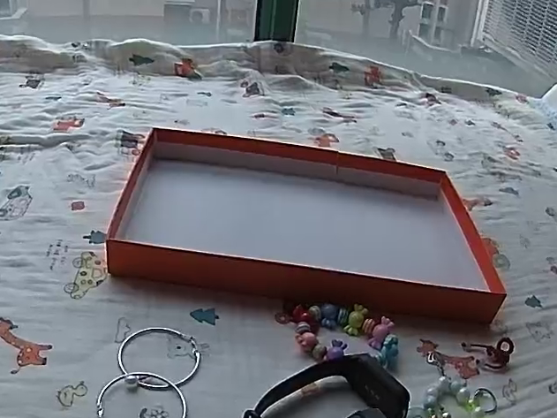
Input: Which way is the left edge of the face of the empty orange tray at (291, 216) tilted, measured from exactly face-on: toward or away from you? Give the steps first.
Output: Normal (right, down, forward): x=0.16, y=-0.83, z=-0.53
Result: Toward
